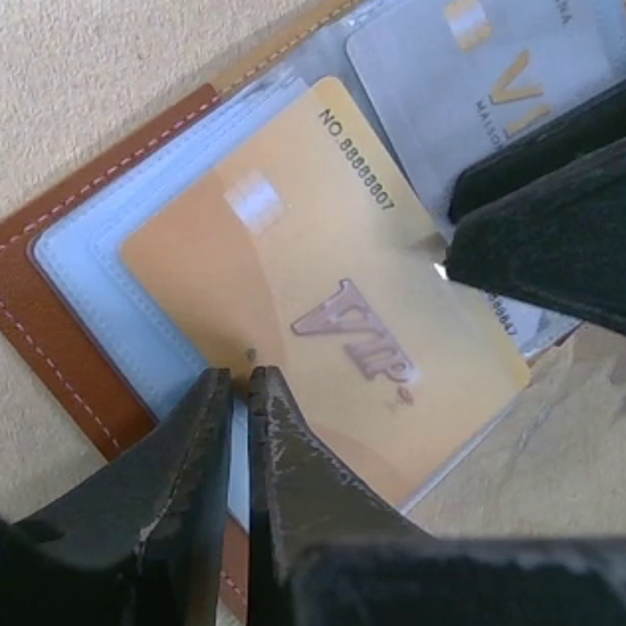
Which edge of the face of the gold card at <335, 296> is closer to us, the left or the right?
the left edge
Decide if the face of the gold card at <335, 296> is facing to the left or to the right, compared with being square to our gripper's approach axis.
to the right
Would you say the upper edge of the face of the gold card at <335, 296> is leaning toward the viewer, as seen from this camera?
yes
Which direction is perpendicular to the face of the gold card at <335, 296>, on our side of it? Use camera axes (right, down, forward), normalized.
[0.38, 0.22, -0.90]
